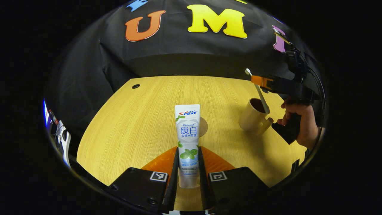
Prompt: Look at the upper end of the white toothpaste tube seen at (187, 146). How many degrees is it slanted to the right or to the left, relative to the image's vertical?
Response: 1 deg to the left.

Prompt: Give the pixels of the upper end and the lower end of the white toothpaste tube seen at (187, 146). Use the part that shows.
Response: (187, 104) and (189, 188)

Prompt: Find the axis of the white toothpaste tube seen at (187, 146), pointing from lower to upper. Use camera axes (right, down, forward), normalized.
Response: [-0.02, -0.97, 0.24]

